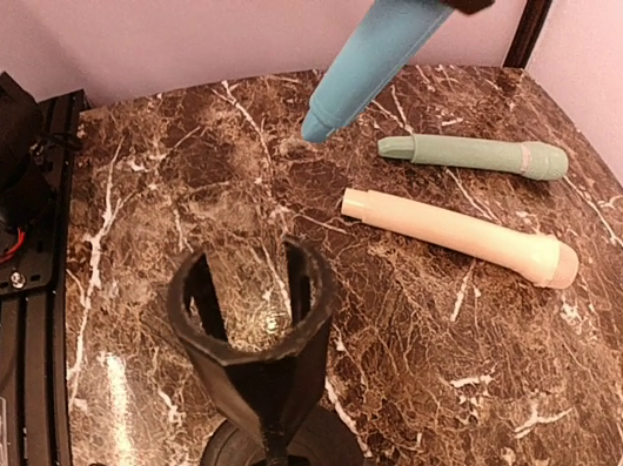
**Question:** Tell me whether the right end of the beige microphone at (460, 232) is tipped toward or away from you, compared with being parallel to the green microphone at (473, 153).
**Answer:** toward

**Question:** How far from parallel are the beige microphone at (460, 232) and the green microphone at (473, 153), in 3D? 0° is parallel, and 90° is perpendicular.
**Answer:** 18°

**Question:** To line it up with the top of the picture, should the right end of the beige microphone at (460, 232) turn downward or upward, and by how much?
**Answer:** turn it 17° up

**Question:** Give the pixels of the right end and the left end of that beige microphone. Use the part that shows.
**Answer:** (577, 272) and (343, 199)

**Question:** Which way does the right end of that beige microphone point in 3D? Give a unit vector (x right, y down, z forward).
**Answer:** [0.96, 0.25, -0.15]

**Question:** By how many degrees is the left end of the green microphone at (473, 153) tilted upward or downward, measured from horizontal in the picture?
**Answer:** 5° up

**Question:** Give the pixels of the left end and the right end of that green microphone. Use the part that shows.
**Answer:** (379, 147) and (568, 164)

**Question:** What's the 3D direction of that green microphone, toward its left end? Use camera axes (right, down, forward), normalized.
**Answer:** [-1.00, 0.00, -0.03]

